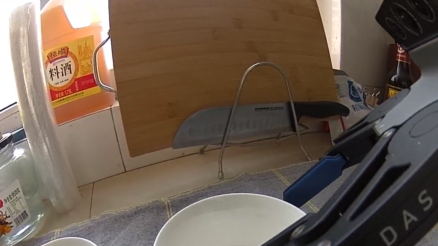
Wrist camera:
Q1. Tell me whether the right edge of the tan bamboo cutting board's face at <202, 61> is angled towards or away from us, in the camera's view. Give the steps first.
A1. Normal (right, down, forward): (0.37, -0.09, -0.93)
Result: Away

